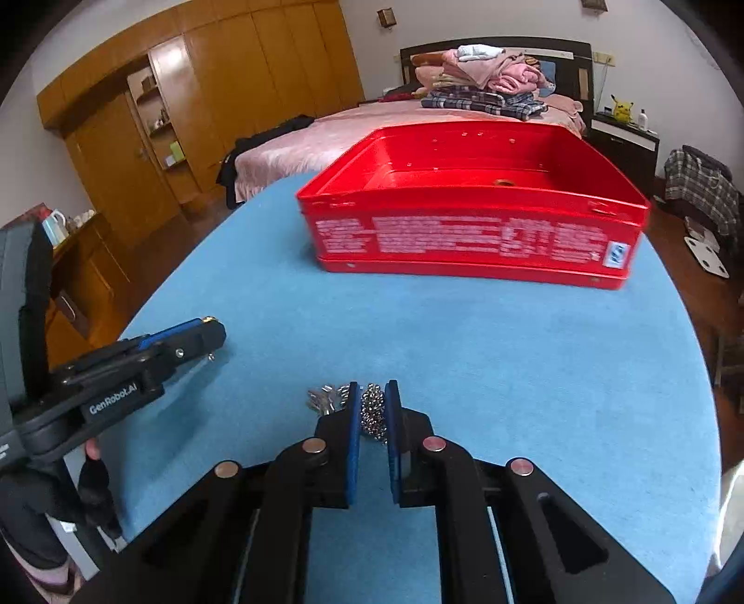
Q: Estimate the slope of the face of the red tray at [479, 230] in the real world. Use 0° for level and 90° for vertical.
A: 90 degrees.
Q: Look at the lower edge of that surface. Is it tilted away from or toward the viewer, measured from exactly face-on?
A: Away.
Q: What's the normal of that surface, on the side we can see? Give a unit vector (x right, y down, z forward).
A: [-0.29, 0.70, -0.65]
